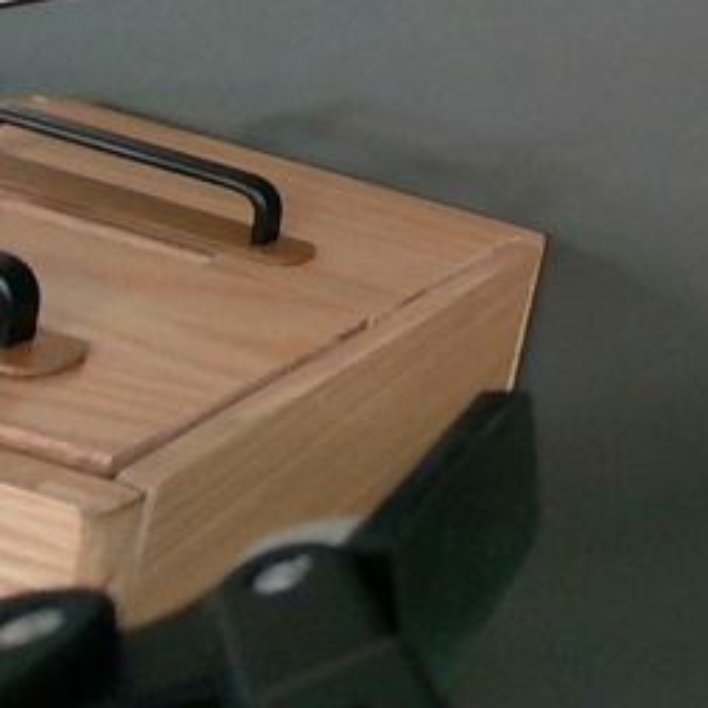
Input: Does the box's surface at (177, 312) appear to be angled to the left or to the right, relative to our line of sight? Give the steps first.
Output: Normal (right, down, forward): [0.16, -0.89, -0.43]
Result: to the right
